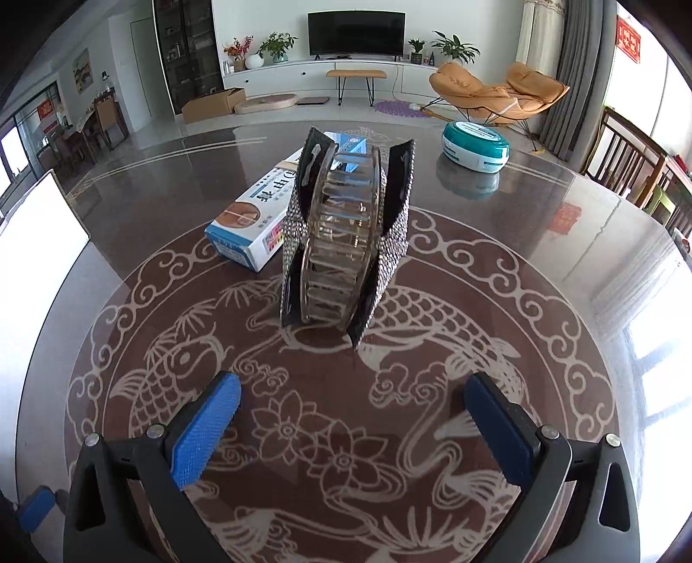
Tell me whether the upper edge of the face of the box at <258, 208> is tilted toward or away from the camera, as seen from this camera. Away.
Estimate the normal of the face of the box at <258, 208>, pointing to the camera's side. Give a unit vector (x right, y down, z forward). (-0.02, -0.56, -0.83)
